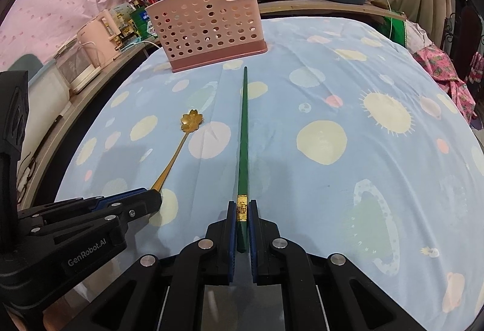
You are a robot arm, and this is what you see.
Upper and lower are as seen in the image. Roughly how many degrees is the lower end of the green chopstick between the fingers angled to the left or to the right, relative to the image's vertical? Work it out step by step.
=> Ends: lower column 241, row 252; upper column 245, row 66
Result: Left by 1 degree
